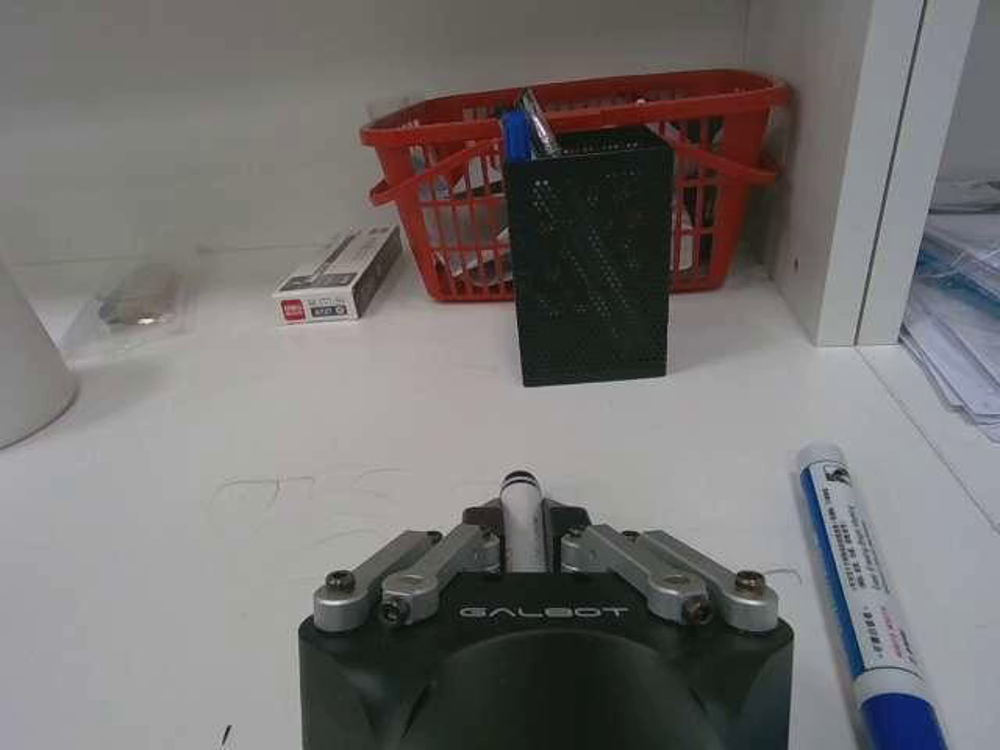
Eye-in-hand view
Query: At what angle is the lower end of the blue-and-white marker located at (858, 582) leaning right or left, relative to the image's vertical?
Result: 17 degrees right
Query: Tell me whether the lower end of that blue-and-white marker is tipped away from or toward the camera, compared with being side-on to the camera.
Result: toward
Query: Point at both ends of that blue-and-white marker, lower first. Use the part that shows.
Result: (910, 749) and (816, 443)
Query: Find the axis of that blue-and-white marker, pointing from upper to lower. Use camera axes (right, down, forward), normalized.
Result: (-0.24, 0.51, -0.83)
